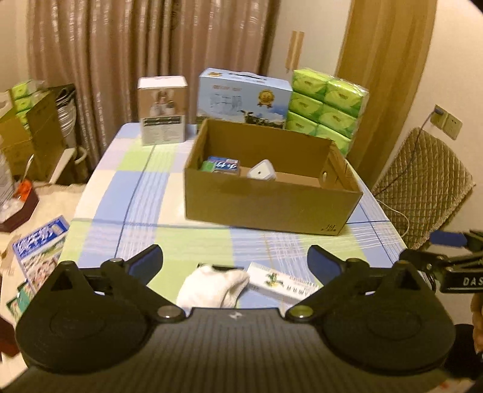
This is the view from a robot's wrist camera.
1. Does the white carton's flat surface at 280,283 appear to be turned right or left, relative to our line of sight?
right
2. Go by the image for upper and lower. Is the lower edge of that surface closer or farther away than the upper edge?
closer
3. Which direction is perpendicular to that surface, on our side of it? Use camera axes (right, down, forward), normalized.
x=0.12, y=-0.76, z=-0.64
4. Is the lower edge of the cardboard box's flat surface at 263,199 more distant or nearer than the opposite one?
more distant
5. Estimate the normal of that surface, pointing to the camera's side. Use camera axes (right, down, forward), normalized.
x=-0.04, y=0.69, z=-0.73
